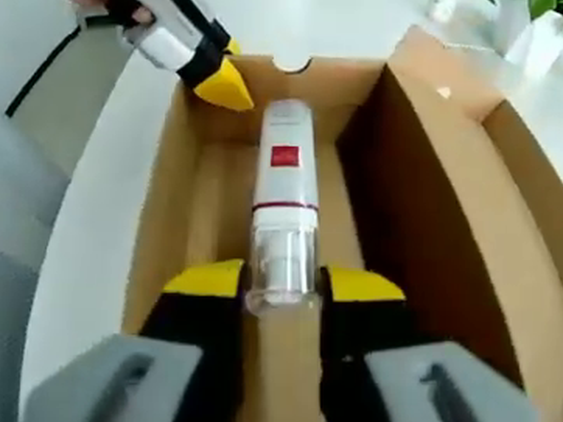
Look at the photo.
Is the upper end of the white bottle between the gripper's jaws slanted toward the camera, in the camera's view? no
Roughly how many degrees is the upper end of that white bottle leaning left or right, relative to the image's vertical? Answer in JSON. {"direction": "right", "degrees": 1}
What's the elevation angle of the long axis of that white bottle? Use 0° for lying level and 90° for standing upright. 1°
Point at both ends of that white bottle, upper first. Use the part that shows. <288, 100> and <283, 314>
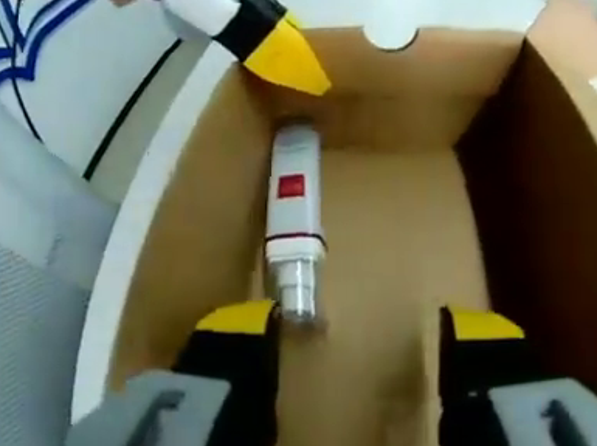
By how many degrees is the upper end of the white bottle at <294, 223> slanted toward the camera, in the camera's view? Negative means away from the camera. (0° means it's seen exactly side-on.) -31
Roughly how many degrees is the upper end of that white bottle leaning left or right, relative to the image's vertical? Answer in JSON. {"direction": "right", "degrees": 1}
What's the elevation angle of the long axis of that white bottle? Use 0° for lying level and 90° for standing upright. 3°
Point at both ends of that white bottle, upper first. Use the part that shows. <297, 124> and <295, 322>
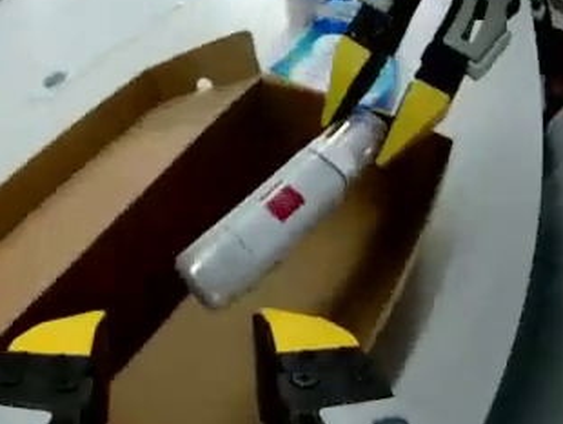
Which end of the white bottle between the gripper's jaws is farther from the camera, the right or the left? right
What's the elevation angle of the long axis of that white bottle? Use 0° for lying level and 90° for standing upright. 2°
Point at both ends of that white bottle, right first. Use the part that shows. <376, 114> and <193, 292>
